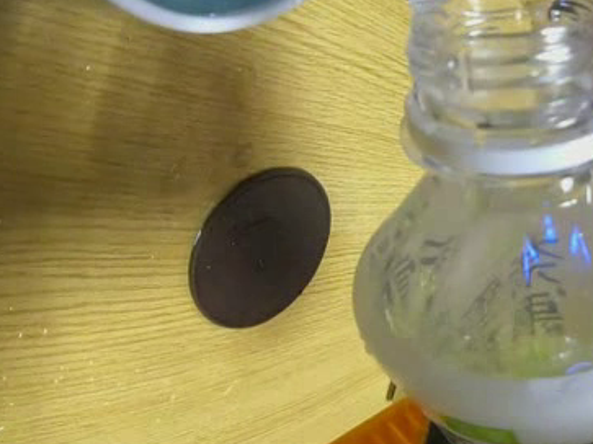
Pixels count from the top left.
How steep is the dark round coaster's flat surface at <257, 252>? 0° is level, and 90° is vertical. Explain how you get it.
Normal (right, down, forward): x=0.71, y=0.34, z=-0.61
Up: x=0.70, y=0.38, z=-0.61
Result: 2 degrees
